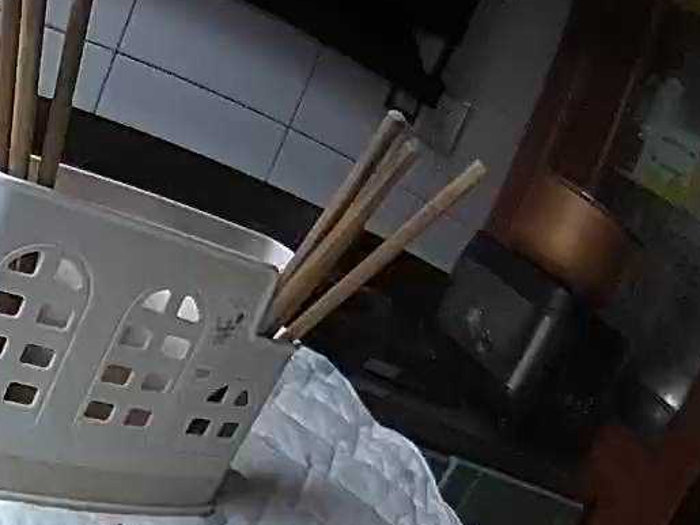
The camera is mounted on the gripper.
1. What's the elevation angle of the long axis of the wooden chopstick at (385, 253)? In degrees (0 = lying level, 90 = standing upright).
64°.
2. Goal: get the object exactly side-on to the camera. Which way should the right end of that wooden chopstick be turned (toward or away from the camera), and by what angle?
Turn it 21° away from the camera.
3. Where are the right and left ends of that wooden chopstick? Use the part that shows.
(484, 164) and (283, 342)
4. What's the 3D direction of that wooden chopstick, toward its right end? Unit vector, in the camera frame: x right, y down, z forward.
[0.70, -0.60, -0.39]
